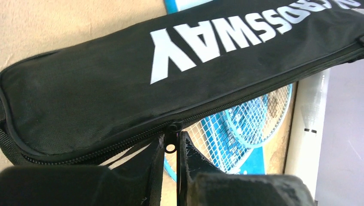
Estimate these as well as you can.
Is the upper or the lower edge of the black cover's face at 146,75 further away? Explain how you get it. Normal (right, down, forward): (0.20, -0.49, -0.85)
Result: The upper edge
